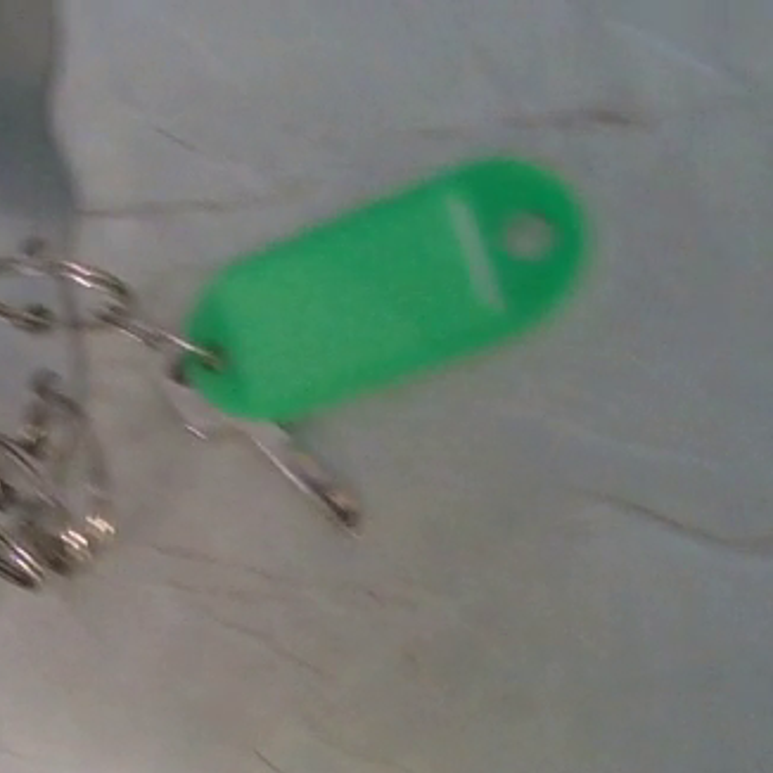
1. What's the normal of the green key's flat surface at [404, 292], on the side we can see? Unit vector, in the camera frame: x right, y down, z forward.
[0.06, -0.18, -0.98]
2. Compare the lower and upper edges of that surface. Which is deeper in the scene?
the upper edge
